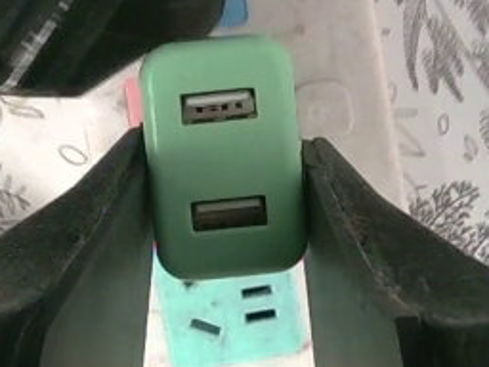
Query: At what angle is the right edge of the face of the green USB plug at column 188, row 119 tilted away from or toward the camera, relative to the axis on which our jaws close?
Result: toward the camera by 2°
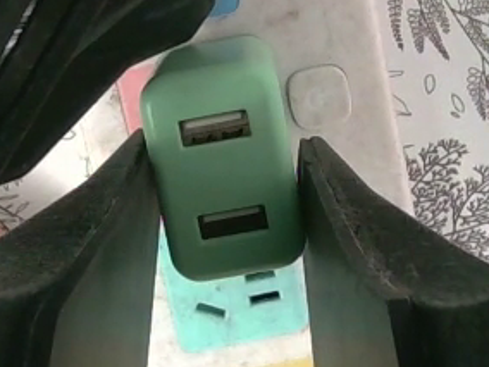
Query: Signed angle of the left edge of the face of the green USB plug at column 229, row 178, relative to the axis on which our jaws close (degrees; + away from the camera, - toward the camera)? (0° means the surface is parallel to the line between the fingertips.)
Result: -2
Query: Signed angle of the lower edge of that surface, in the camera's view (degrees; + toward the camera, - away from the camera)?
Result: -17
